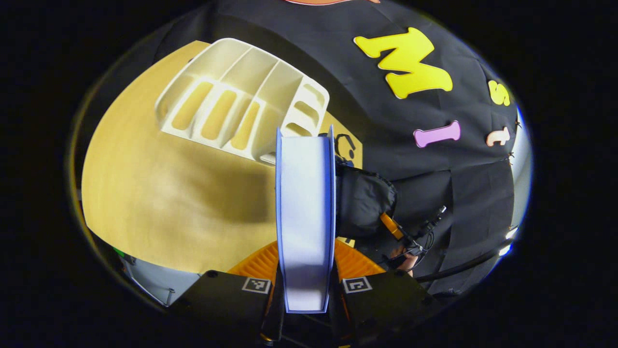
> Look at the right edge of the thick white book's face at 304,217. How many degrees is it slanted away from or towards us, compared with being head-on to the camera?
0°
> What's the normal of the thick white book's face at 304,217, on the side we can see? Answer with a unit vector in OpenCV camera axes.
x=0.03, y=-0.13, z=-0.99
